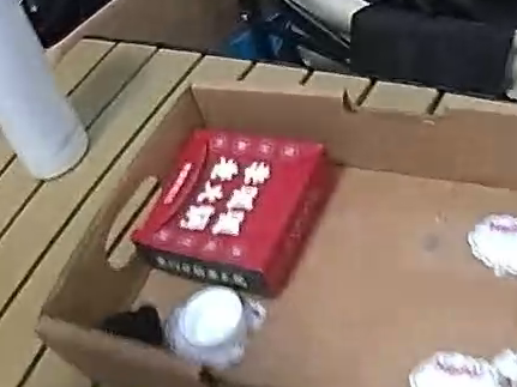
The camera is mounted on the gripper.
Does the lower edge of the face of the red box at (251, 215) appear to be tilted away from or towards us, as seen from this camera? towards
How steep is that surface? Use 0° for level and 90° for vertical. 1°
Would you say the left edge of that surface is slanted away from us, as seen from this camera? yep
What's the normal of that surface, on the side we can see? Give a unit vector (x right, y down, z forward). (-0.29, -0.65, -0.70)
